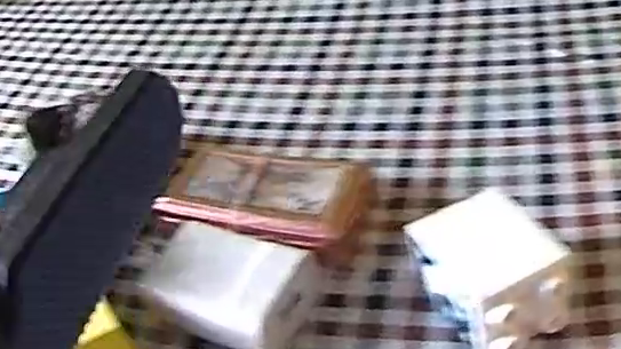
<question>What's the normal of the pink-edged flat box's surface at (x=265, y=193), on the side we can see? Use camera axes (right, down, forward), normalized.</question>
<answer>[-0.18, -0.78, -0.60]</answer>
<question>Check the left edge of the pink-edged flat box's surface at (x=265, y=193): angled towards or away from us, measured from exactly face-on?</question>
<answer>away from us</answer>
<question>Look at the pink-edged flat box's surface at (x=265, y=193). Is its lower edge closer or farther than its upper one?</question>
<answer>closer</answer>
